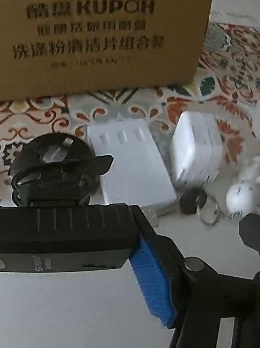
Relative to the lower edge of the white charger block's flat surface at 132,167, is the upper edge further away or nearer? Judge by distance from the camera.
Further away
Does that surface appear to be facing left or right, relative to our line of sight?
Right
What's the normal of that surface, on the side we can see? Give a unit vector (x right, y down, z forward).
[0.16, -0.54, -0.82]
